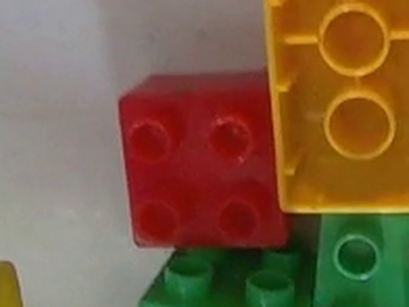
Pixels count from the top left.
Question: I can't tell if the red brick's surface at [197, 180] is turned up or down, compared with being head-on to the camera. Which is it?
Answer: down

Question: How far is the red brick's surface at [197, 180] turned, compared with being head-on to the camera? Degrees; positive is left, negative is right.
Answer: 17

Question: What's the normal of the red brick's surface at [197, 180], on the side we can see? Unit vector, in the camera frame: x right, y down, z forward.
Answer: x=-0.27, y=0.31, z=-0.91

